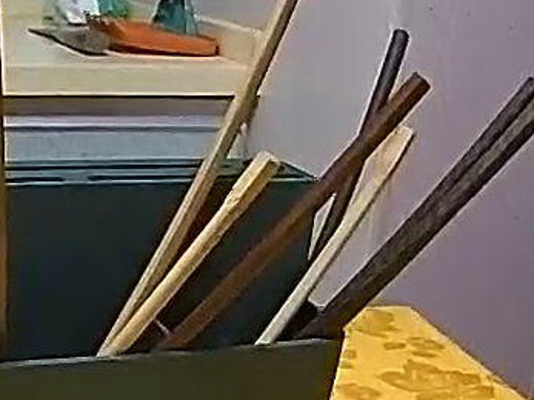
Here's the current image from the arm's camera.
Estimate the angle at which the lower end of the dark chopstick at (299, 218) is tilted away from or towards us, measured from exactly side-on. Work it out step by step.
Ends: lower (166, 352); upper (423, 78)
Axis, upper to lower (right, down, forward): x=-0.70, y=0.71, z=0.10
Result: 5° away
